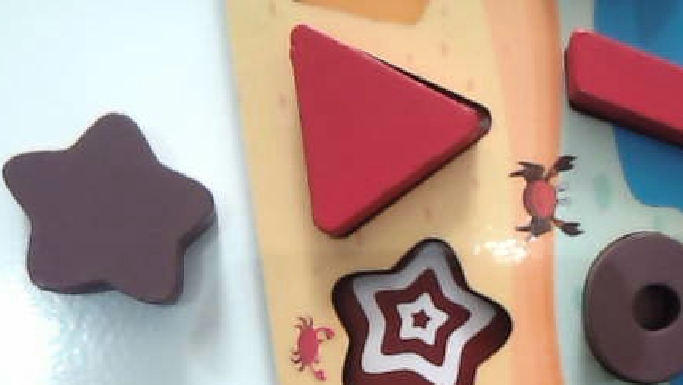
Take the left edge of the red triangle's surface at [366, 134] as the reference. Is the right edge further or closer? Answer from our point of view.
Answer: closer
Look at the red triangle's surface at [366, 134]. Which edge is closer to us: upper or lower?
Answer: lower
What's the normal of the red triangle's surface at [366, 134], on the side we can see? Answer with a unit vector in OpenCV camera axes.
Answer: [-0.21, -0.12, -0.97]
